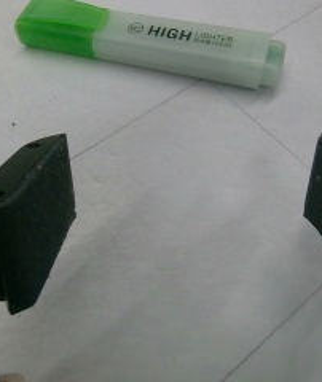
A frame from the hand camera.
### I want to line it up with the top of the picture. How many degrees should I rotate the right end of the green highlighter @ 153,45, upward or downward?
Turn it upward by 8°

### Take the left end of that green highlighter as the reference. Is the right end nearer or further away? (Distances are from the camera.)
Nearer

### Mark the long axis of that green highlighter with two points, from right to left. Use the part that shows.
283,64 and 15,25

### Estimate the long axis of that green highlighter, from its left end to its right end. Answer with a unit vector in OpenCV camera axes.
(0.96, 0.21, -0.19)

